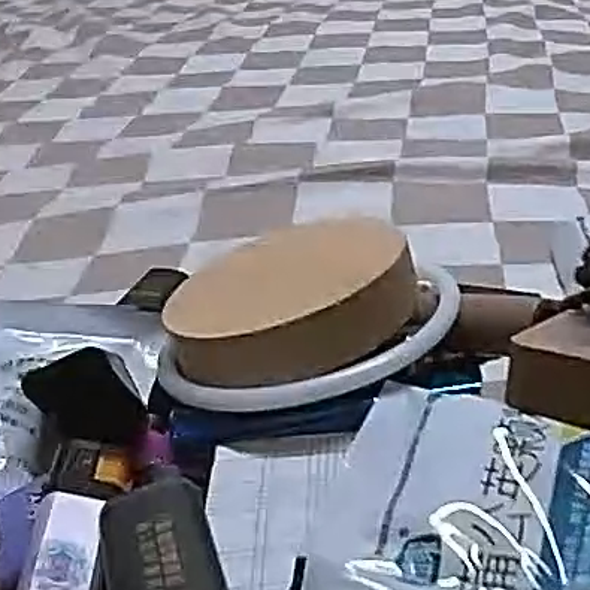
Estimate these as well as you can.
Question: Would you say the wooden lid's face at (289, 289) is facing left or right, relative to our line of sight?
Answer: left

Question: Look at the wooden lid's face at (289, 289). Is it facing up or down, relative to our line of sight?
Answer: up

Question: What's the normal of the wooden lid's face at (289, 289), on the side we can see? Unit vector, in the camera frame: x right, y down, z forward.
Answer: [-0.30, -0.86, -0.41]

